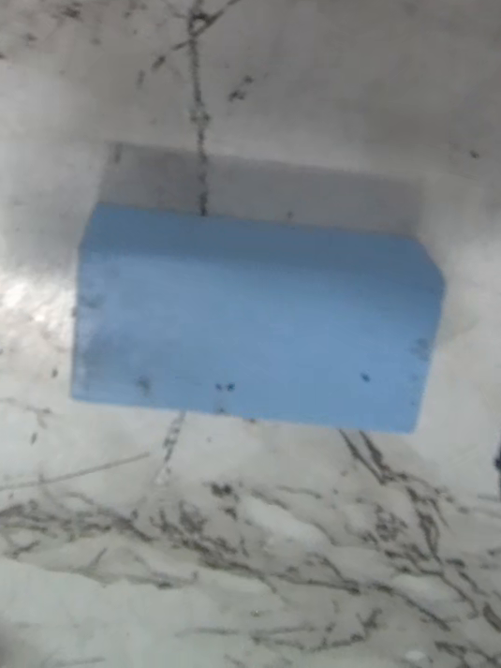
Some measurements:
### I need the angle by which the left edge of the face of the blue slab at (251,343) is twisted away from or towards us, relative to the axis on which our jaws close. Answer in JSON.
{"direction": "none", "degrees": 0}

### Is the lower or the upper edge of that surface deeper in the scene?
lower

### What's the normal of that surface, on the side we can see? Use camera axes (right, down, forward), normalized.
(0.06, 0.58, -0.81)

